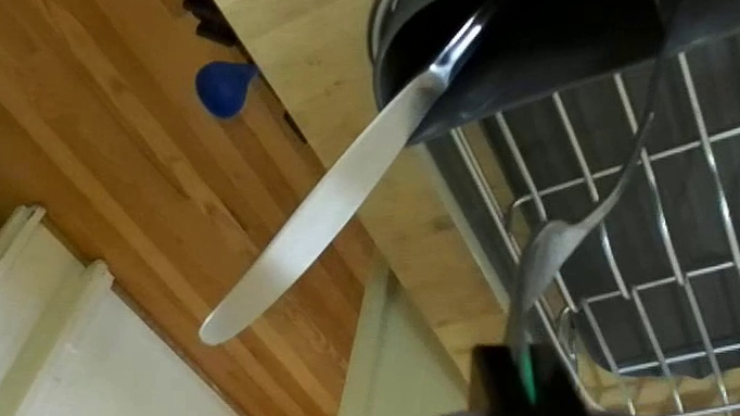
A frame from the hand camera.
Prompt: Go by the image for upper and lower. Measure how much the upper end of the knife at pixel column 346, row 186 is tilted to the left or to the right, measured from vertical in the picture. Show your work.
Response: Ends: upper column 487, row 12; lower column 212, row 349
Result: To the right by 39°.

